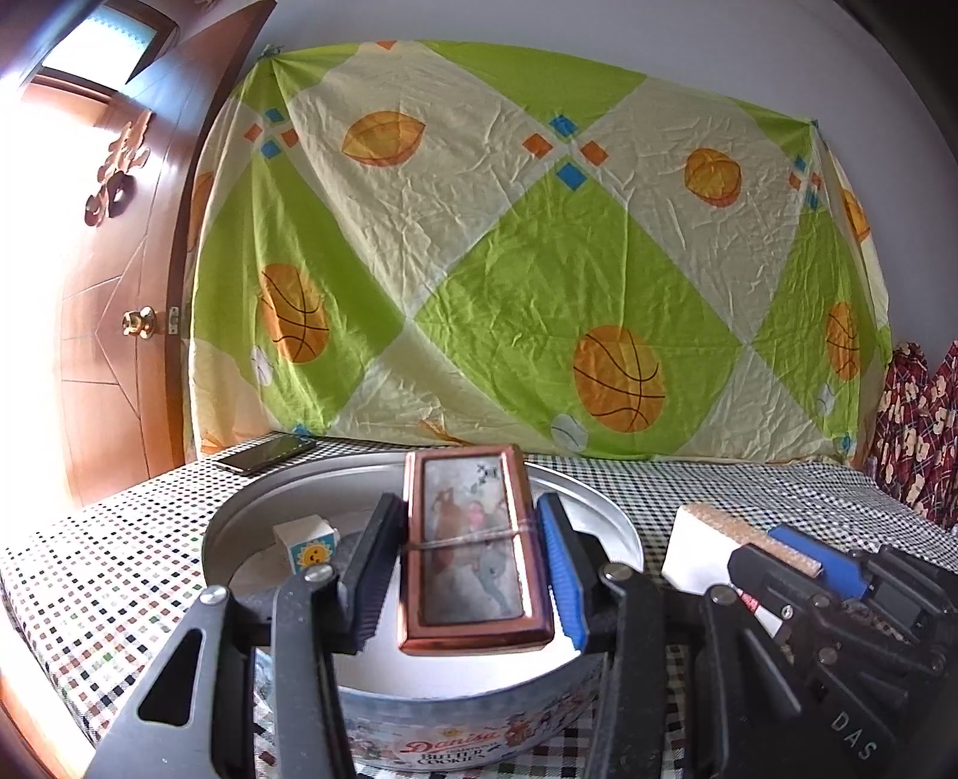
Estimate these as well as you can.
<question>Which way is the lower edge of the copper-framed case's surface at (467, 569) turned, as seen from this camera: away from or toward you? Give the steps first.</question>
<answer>Normal (right, down, forward): [0.00, -0.76, -0.64]
Result: toward</answer>
